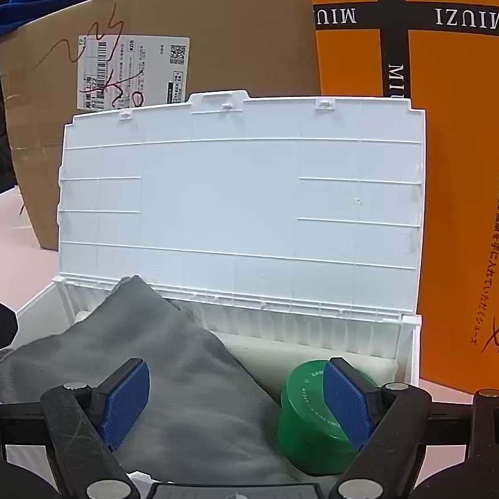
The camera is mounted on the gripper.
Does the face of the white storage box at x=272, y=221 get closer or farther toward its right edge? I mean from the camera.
closer
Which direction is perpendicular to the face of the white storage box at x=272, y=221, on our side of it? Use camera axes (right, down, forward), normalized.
(-0.31, 0.04, -0.95)
